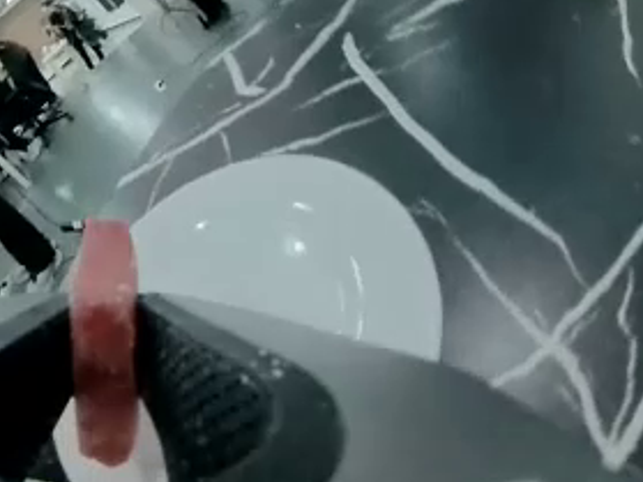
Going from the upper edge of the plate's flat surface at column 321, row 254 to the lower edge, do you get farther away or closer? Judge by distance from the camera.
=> Closer.
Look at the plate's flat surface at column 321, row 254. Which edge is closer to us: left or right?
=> The right edge.
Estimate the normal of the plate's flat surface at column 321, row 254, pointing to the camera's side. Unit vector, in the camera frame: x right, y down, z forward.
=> x=-0.36, y=-0.49, z=-0.80
